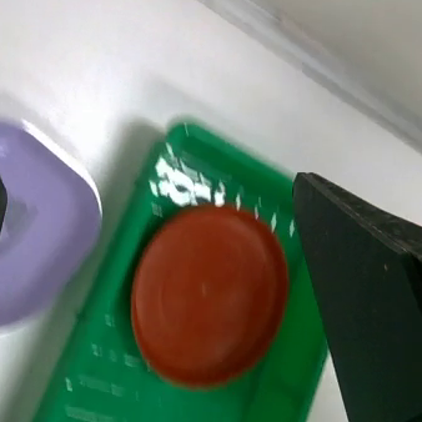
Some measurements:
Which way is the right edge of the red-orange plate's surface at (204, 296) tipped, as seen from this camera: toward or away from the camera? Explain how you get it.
Normal (right, down, forward): [0.51, 0.11, -0.86]
Result: away
